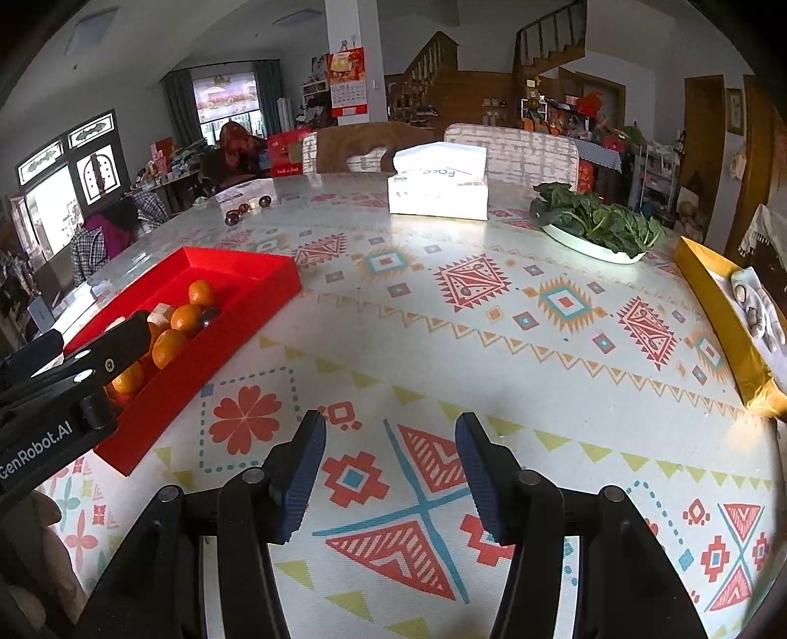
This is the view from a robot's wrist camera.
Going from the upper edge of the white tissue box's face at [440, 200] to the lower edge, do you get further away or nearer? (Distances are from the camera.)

Further away

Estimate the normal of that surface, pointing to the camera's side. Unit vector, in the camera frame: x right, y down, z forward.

[-0.26, 0.61, -0.75]

